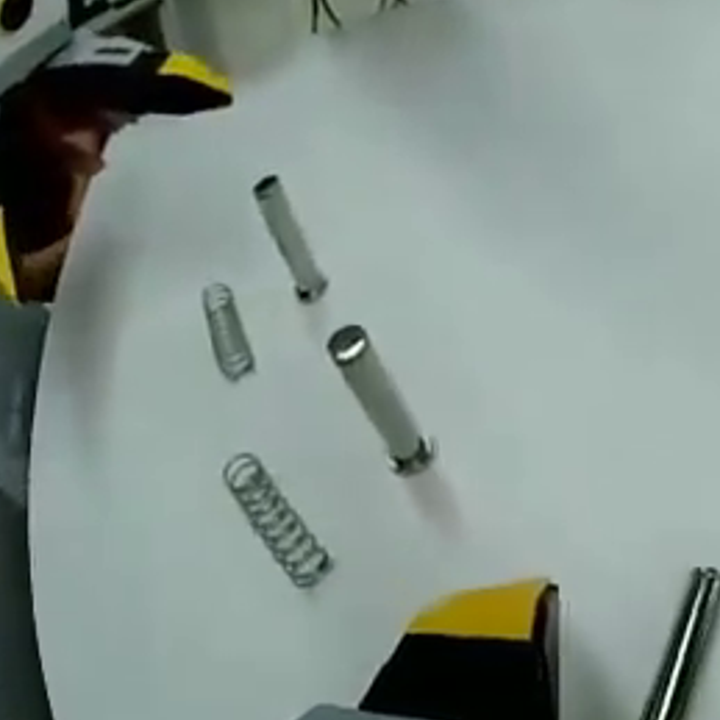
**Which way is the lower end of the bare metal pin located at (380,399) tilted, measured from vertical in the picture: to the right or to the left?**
To the right

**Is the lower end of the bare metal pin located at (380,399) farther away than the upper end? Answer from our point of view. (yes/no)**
Yes

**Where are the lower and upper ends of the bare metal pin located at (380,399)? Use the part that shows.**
(421,468) and (342,328)

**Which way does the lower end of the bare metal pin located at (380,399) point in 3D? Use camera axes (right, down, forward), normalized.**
(0.36, 0.64, 0.68)

